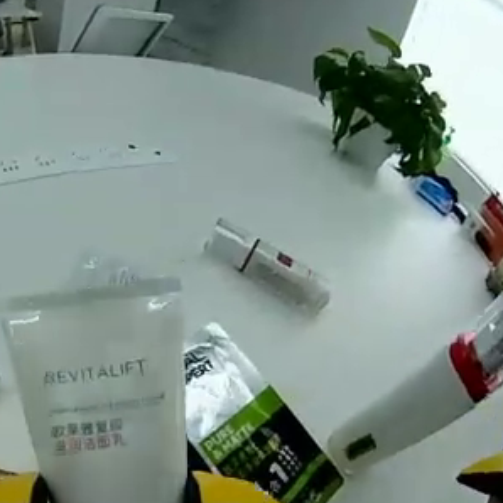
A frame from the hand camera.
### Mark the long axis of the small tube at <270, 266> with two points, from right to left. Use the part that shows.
<328, 300> and <211, 234>

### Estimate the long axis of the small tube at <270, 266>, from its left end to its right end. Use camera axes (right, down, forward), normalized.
(0.89, 0.46, -0.02)

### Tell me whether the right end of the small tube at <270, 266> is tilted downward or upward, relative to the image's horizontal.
downward

